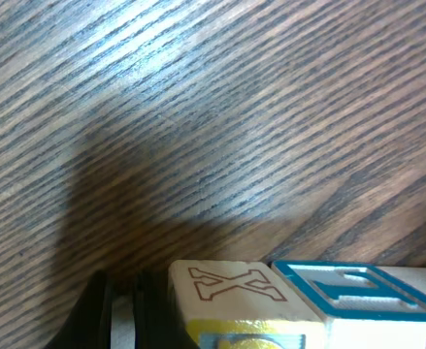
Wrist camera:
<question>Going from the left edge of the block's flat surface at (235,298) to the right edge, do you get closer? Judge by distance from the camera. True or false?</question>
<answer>false</answer>
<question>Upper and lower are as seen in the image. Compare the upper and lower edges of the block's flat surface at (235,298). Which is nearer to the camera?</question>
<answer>the lower edge</answer>
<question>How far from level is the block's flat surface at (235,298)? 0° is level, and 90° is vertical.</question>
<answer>82 deg</answer>
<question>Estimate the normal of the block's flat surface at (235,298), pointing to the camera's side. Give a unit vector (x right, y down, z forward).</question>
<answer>(0.09, -0.96, -0.27)</answer>
